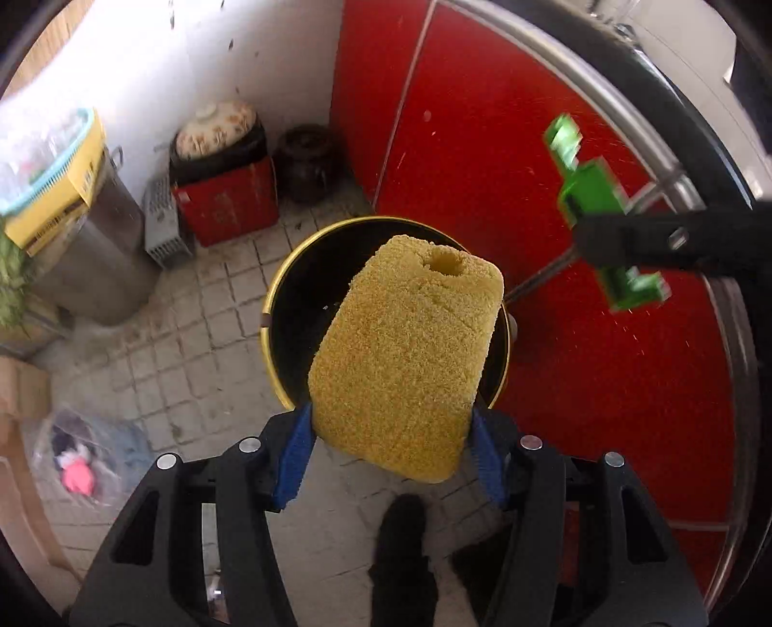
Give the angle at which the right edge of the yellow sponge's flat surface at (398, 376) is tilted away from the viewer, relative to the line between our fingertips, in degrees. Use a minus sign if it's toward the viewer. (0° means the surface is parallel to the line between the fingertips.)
-7
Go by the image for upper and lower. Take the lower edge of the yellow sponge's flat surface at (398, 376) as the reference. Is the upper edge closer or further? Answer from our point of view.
Further.
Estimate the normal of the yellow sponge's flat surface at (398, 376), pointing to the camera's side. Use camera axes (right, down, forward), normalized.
(-0.11, -0.44, -0.89)
